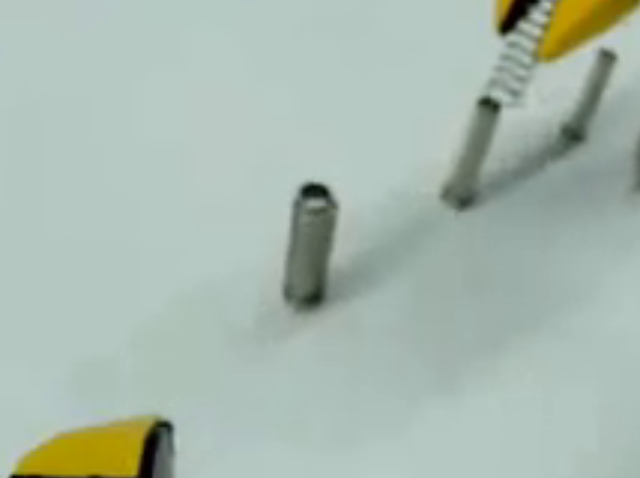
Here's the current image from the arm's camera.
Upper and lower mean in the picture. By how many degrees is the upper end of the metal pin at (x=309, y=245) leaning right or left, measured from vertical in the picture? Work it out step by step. Ends: upper (x=319, y=183); lower (x=301, y=307)
Result: right by 8 degrees
